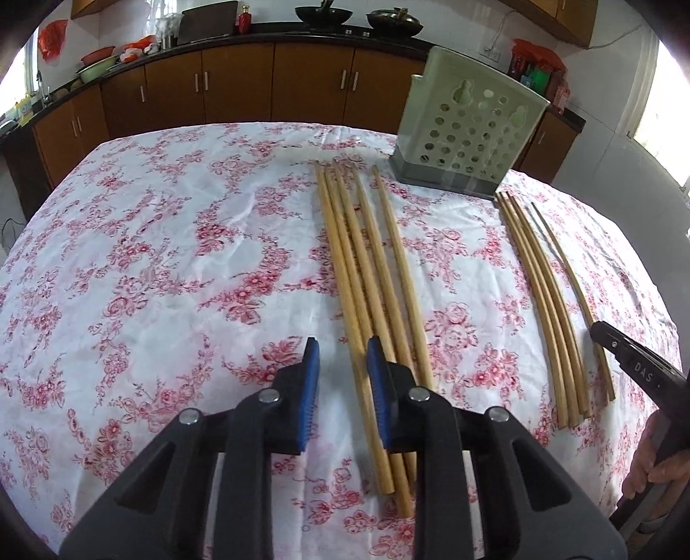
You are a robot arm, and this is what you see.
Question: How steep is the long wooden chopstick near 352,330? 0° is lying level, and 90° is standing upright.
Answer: 0°

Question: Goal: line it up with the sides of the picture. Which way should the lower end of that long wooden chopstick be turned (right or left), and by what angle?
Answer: Turn it 12° left

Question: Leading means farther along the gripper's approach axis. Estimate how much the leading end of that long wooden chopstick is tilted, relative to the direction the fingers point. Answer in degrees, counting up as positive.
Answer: 39

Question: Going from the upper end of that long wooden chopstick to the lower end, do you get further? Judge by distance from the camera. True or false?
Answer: False

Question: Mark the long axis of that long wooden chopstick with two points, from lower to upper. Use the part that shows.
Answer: 385,494 and 318,163

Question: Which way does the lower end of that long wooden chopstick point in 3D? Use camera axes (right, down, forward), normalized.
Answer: [0.17, 0.80, -0.58]

